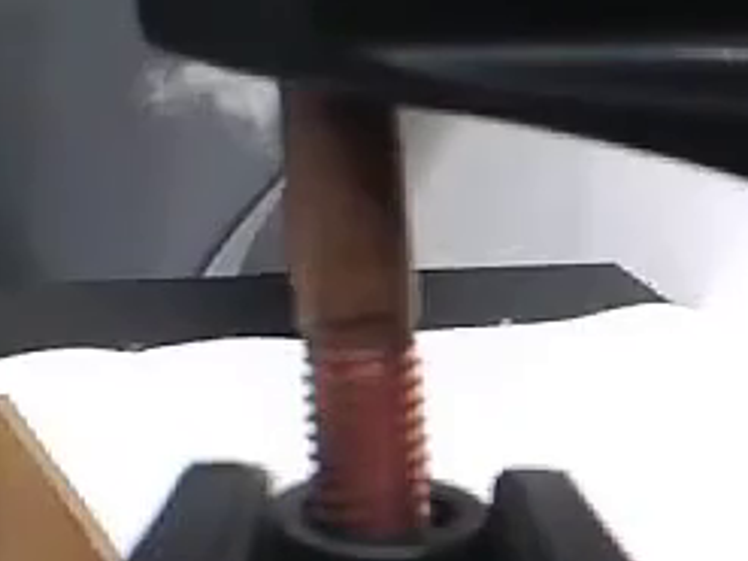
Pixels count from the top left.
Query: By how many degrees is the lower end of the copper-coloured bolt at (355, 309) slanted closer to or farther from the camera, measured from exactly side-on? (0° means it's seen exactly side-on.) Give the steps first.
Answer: Ends: lower (376, 540); upper (335, 84)
Axis, upper to lower (right, down, forward): x=0.09, y=0.99, z=0.11
Result: 8 degrees farther from the camera.
